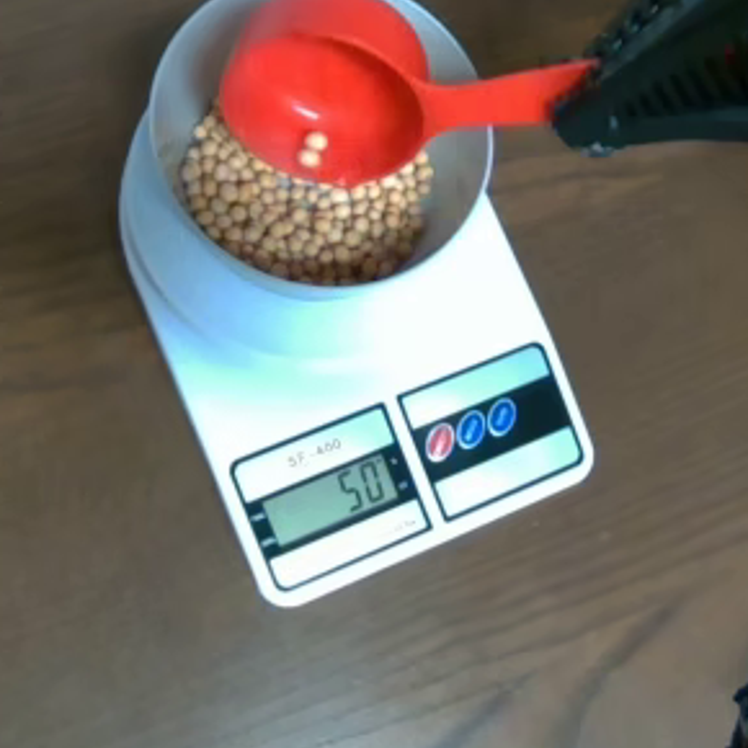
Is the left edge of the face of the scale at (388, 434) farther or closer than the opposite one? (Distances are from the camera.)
closer
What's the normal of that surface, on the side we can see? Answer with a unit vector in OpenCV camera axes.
x=0.23, y=-0.14, z=-0.96
